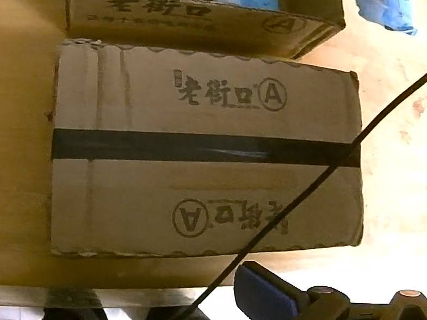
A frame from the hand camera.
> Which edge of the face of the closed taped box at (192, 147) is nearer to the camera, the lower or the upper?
The lower edge.
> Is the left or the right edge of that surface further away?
The right edge.
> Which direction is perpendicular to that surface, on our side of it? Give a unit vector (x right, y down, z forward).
[0.37, -0.13, -0.92]
